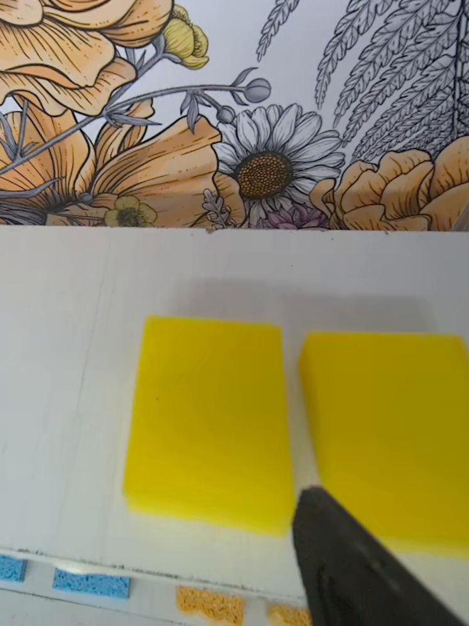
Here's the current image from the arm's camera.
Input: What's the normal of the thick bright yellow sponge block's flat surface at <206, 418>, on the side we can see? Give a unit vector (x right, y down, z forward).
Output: x=0.10, y=-0.55, z=-0.83
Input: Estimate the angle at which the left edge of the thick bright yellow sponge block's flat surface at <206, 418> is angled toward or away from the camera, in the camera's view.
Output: 3 degrees toward the camera
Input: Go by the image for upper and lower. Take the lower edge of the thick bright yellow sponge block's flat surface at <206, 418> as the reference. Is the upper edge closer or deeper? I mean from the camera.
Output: deeper
